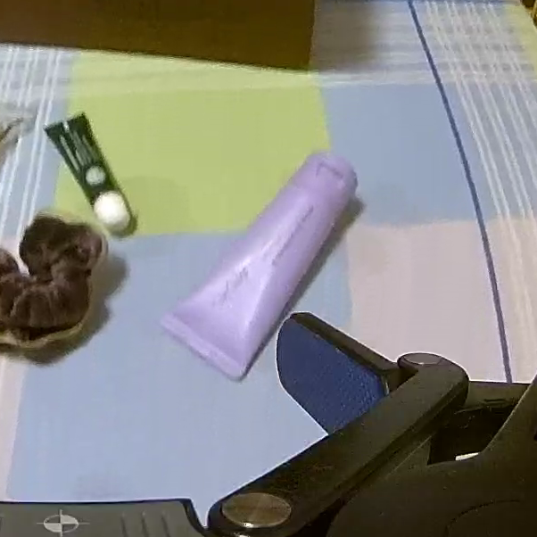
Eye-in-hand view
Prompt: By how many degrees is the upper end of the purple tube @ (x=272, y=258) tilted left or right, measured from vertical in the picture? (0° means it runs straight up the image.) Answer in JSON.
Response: {"direction": "right", "degrees": 35}

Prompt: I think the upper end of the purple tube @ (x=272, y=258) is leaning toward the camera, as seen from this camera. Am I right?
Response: no

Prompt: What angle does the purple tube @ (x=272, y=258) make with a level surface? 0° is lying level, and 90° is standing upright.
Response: 12°

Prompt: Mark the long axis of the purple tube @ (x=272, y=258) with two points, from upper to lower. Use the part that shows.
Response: (x=339, y=156) and (x=201, y=357)

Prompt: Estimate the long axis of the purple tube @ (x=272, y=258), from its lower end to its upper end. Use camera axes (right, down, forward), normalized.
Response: x=0.56, y=-0.80, z=0.24

